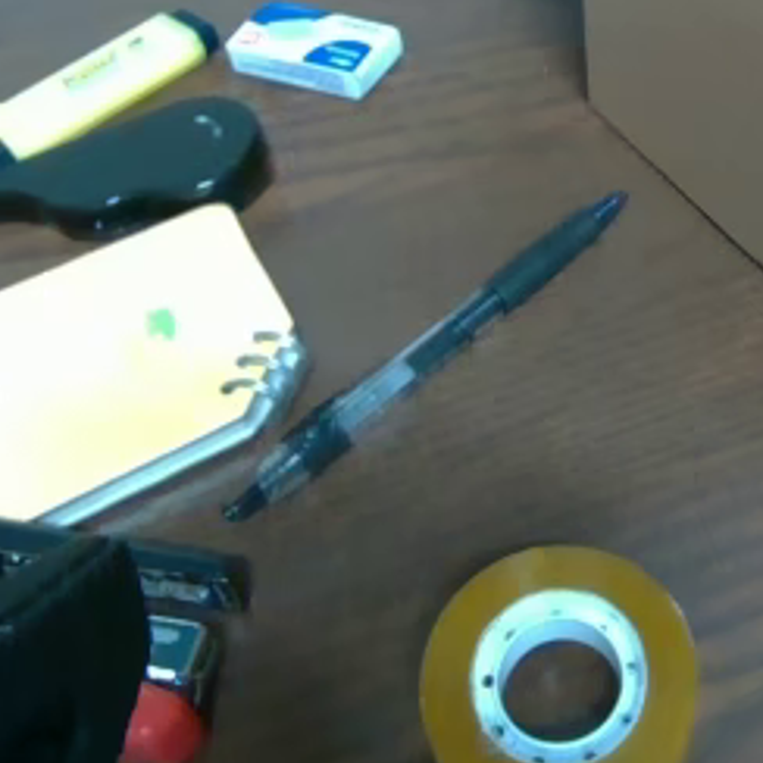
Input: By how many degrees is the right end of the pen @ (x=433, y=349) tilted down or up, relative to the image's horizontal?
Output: Up by 39°
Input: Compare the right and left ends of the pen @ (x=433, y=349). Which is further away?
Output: Right
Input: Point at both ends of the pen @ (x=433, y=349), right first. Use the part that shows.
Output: (x=624, y=196) and (x=225, y=516)
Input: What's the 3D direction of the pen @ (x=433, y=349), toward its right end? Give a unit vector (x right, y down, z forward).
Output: [0.74, -0.60, 0.30]
